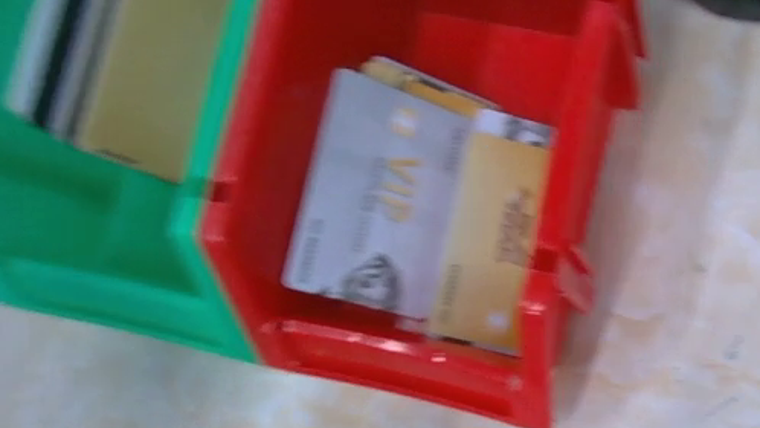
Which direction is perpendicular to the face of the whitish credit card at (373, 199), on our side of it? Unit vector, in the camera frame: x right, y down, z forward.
x=0.16, y=-0.12, z=-0.98
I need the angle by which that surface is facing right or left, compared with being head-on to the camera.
right by 9 deg
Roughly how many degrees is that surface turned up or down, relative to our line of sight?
up by 8 deg
